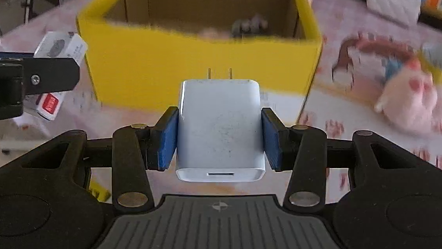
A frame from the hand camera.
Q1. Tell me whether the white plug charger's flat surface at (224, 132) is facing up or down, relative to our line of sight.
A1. Up.

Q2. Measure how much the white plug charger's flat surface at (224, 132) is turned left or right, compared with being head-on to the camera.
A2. 2 deg right.

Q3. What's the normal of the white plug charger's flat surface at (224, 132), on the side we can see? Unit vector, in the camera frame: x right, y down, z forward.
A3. x=0.02, y=-0.40, z=-0.92

